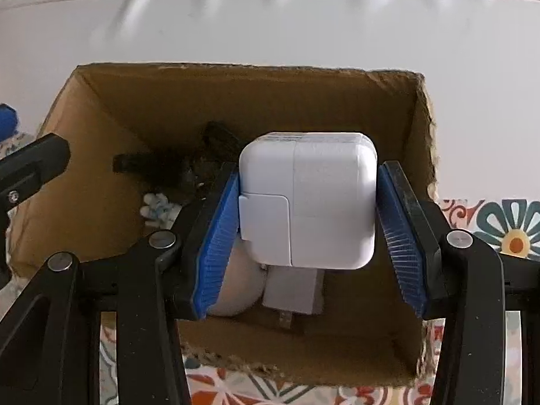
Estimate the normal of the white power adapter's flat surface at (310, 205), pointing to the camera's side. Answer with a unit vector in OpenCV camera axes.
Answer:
x=-0.22, y=0.13, z=-0.97
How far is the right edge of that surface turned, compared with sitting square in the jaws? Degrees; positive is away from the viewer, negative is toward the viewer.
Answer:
-7
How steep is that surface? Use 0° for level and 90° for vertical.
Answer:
23 degrees
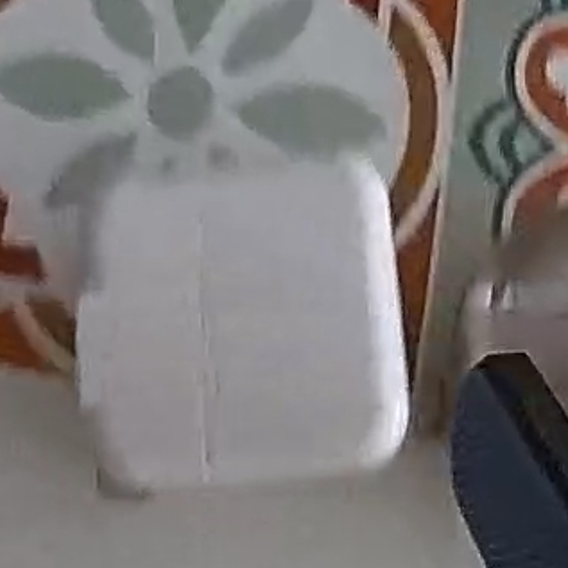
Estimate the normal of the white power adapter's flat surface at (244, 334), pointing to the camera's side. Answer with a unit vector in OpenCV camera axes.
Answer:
x=-0.04, y=-0.17, z=-0.98
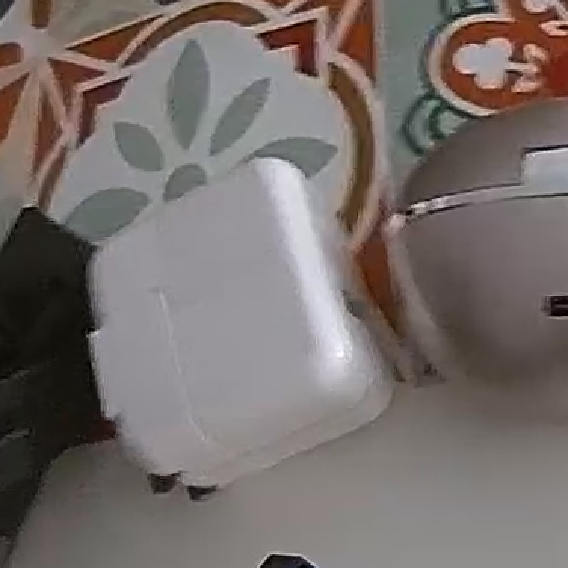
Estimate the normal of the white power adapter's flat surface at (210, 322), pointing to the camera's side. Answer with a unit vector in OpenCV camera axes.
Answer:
x=-0.40, y=-0.32, z=-0.86
